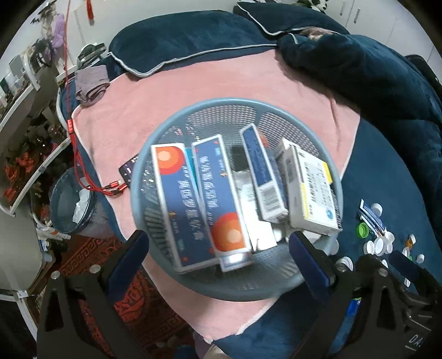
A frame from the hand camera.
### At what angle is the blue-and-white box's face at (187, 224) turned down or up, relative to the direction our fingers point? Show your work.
Normal (right, down, forward): (0.31, -0.42, -0.85)
Fingers: (-0.01, -0.23, 0.97)
Result: Up by 40 degrees.

